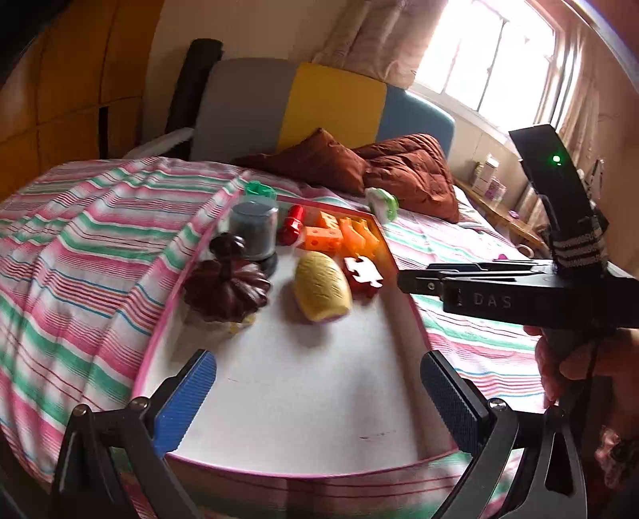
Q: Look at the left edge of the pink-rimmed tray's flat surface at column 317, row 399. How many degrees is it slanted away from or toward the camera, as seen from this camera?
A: toward the camera by 14 degrees
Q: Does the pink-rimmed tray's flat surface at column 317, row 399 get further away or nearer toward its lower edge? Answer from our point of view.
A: nearer
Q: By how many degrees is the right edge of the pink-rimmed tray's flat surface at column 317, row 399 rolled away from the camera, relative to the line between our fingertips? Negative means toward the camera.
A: 12
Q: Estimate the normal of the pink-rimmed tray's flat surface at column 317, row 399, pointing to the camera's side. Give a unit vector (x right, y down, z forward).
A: [0.23, -0.79, -0.57]
